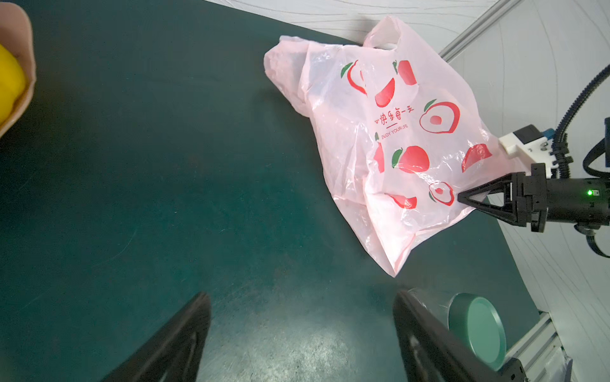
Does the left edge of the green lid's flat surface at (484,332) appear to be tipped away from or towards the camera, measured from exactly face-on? Towards.
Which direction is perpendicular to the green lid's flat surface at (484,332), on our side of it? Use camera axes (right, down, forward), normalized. x=0.39, y=-0.30, z=-0.87
